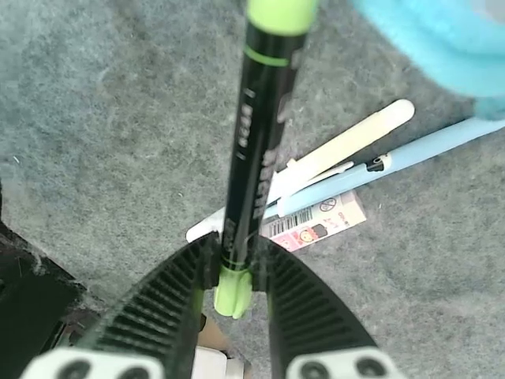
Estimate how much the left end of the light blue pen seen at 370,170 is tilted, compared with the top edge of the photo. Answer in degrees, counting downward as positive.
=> 23
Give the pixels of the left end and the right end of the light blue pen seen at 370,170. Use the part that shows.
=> 263,215 and 502,114
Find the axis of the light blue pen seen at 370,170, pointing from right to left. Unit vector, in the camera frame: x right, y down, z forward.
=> x=-0.89, y=0.40, z=0.22
